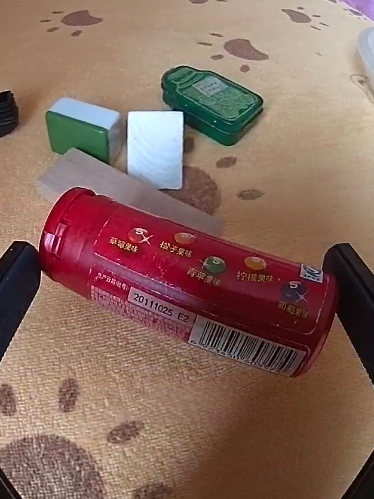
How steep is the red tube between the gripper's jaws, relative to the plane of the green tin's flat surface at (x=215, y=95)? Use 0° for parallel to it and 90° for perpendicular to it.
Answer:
4°
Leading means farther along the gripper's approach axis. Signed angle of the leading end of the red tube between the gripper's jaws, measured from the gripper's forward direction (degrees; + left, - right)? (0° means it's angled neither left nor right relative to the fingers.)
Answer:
69
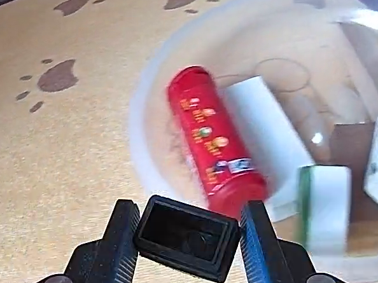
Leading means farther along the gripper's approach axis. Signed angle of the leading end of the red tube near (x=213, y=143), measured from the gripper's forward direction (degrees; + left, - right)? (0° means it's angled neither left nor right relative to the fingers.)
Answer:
17
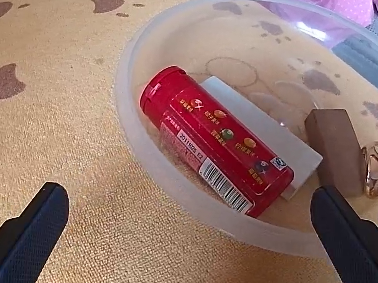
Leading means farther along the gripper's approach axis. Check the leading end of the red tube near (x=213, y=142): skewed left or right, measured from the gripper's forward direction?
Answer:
left
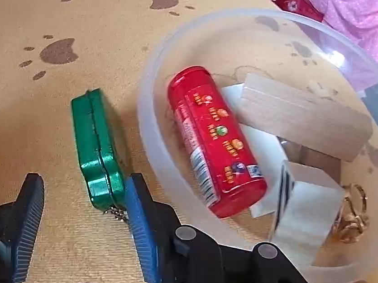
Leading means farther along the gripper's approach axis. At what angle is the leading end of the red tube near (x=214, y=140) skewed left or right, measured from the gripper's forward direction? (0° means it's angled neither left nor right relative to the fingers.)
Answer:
5° left
